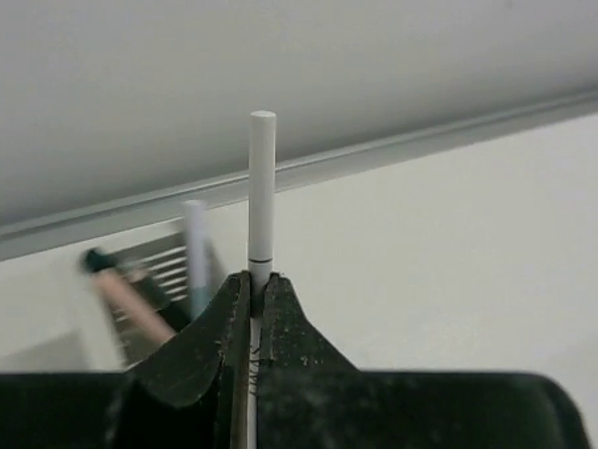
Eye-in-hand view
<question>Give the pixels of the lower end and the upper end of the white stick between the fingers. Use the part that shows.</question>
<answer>column 259, row 298 and column 264, row 111</answer>
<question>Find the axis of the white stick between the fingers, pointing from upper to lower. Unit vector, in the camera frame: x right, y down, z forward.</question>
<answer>[-0.05, 0.94, 0.34]</answer>
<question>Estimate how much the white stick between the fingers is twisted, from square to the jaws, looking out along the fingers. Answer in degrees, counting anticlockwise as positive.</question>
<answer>-3</answer>
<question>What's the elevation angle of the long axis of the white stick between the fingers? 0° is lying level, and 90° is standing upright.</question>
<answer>59°</answer>
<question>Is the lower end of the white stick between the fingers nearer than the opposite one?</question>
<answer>no</answer>
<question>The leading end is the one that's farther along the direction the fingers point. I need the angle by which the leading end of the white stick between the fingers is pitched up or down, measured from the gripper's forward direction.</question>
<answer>60° up</answer>
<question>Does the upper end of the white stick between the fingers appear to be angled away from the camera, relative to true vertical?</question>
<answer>yes</answer>
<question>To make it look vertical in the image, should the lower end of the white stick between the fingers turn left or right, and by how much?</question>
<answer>turn it 2° right</answer>
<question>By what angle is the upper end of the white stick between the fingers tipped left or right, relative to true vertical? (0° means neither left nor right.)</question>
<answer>6° left</answer>
